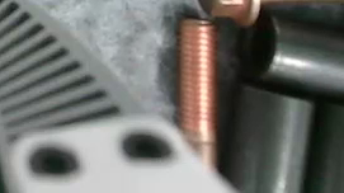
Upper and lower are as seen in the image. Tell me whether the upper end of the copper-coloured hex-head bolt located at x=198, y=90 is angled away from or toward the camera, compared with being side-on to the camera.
toward
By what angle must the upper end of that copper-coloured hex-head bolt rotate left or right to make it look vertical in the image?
turn it 2° right
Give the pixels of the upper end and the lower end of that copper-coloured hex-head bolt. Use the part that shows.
x=195, y=19 and x=200, y=165
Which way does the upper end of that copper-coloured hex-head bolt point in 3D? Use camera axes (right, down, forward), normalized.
[0.03, -0.98, -0.20]
